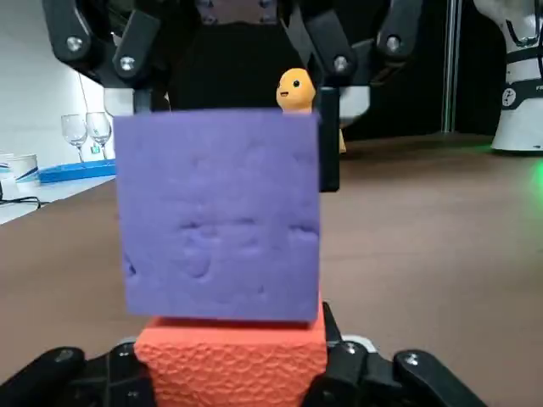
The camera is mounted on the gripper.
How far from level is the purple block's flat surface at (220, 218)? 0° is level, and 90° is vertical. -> 86°
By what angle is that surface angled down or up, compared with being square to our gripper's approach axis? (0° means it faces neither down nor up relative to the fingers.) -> Down by 5°
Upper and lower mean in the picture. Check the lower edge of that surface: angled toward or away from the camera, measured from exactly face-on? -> Away
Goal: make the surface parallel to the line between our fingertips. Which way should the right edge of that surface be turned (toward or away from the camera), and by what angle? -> Turn it away from the camera by 1°
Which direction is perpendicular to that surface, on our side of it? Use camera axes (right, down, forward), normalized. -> (-0.04, 0.19, -0.98)
